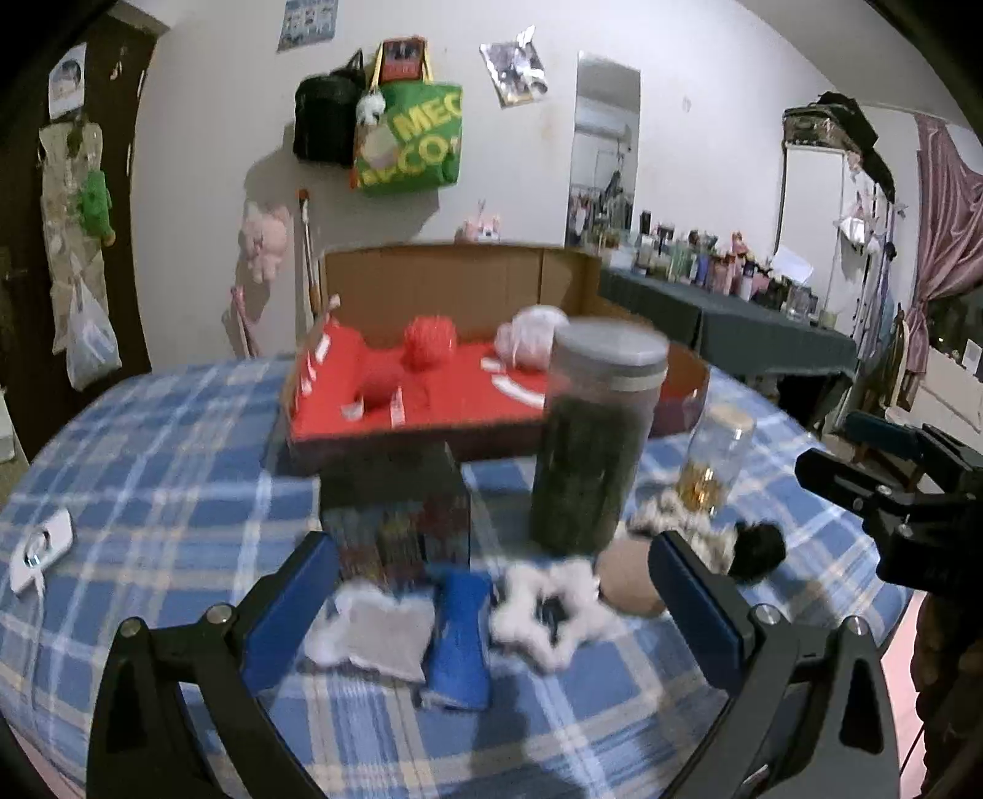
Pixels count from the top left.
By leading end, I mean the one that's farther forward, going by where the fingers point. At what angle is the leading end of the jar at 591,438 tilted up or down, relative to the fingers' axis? 75° down
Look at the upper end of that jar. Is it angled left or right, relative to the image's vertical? right
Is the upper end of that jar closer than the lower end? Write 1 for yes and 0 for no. 1
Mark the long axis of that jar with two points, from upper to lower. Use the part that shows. 614,320 and 561,556
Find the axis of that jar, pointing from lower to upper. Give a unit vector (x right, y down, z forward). [0.06, -0.90, -0.43]
